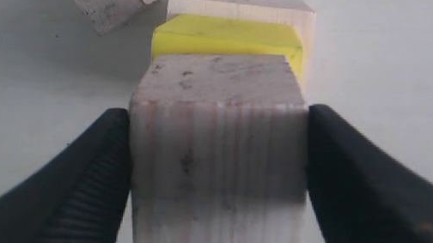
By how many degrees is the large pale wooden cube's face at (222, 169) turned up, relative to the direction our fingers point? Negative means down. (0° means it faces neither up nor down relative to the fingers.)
12

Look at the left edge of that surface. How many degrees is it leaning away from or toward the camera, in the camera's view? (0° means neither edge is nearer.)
0°.

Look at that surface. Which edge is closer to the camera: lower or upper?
Upper.

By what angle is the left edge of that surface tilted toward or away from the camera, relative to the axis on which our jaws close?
2° away.

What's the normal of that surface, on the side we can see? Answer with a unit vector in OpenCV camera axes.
[-0.01, 0.37, -0.93]

